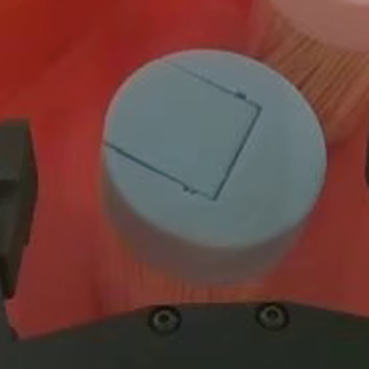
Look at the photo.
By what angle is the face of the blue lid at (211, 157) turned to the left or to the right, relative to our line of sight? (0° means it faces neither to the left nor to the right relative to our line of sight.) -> 10° to the right
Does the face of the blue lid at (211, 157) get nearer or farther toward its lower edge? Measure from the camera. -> nearer
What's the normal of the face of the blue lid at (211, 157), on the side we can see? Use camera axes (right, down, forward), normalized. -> (0.13, -0.38, -0.92)
